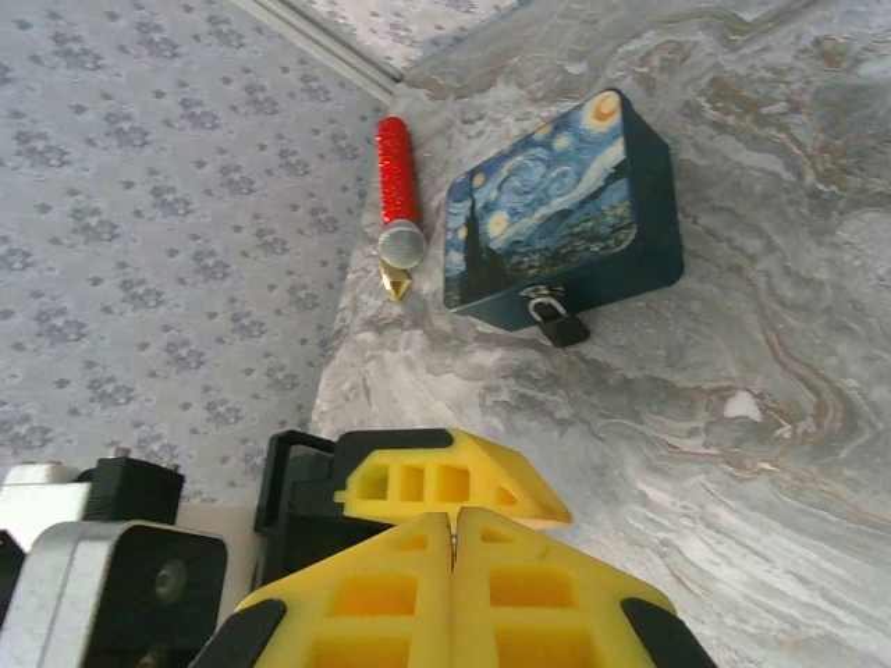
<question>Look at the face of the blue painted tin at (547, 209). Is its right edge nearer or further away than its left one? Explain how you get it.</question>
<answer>Normal (right, down, forward): [-0.72, -0.25, -0.64]
Result: nearer</answer>
